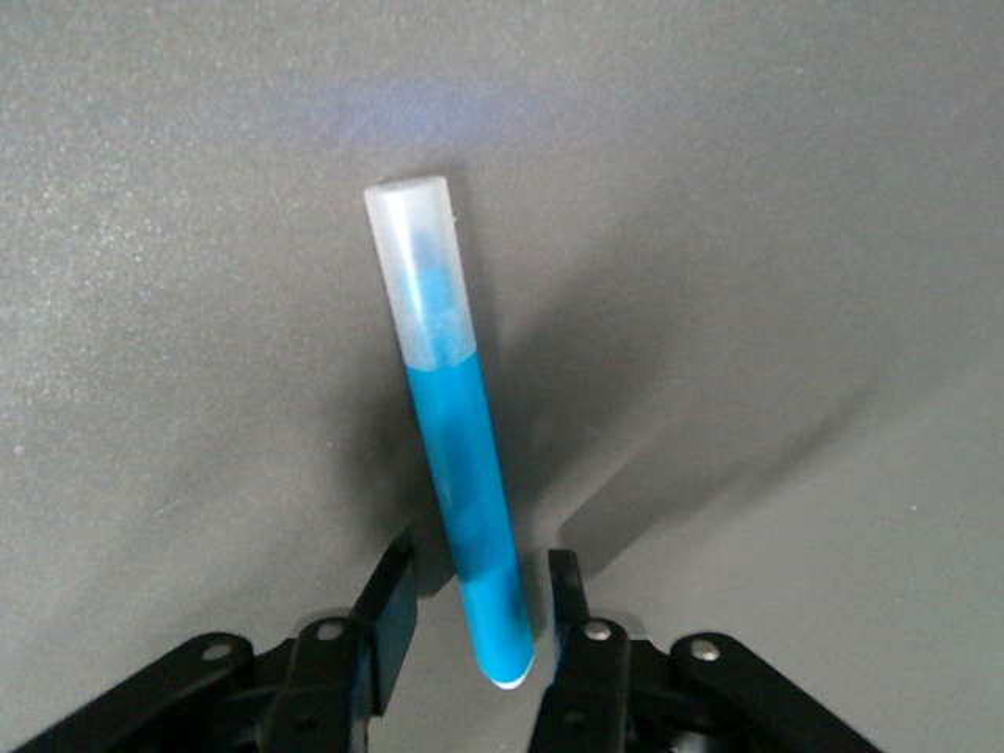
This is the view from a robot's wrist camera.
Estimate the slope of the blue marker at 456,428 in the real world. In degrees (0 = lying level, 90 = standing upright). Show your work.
Ends: lower 514,687; upper 401,181
Axis, upper to lower (right, down, forward): x=0.16, y=0.90, z=0.40
Up: x=0.15, y=0.40, z=-0.91
Result: 1 degree
